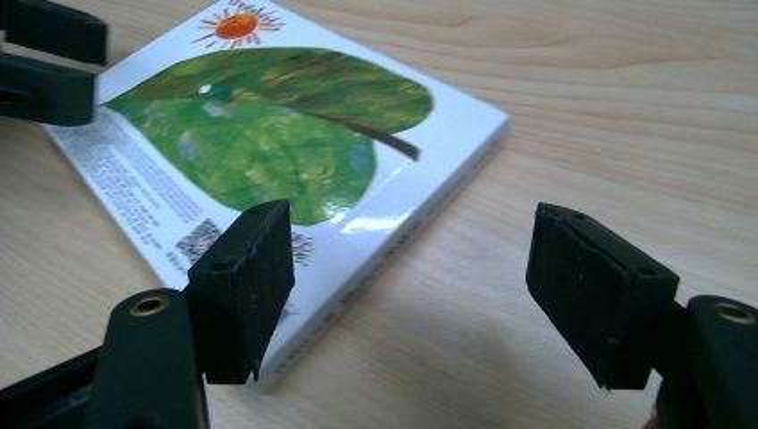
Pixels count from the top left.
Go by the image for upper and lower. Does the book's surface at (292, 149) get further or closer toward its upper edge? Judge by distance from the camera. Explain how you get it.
Normal (right, down, forward): [-0.12, -0.50, -0.86]
Result: further
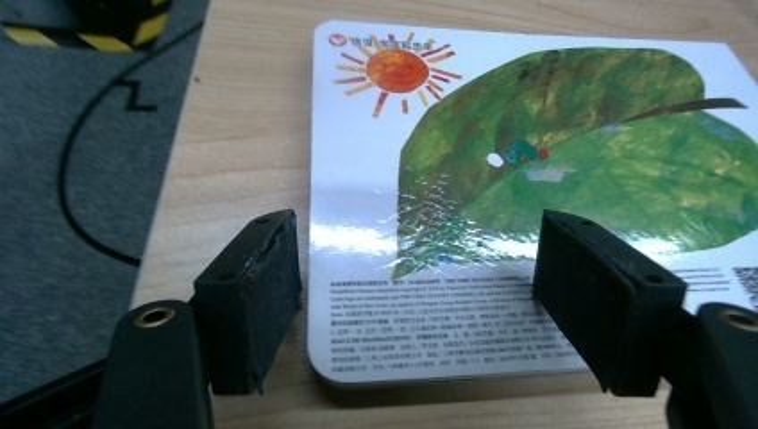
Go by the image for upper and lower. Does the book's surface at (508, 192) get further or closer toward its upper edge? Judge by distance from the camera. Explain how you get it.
Normal (right, down, forward): [0.10, -0.46, -0.88]
Result: further
